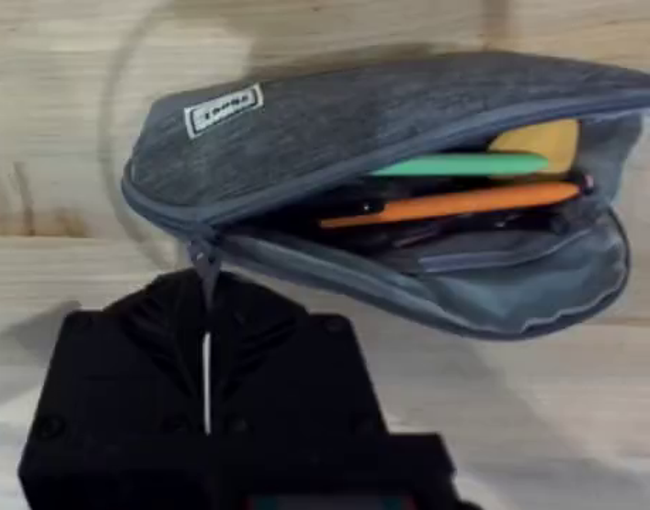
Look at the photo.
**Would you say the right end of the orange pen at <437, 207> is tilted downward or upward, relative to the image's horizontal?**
Up

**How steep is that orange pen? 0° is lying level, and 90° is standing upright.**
2°

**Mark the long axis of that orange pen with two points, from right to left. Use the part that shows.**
<579, 187> and <319, 224>

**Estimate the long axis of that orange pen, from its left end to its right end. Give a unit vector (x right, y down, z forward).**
[0.99, -0.14, 0.05]

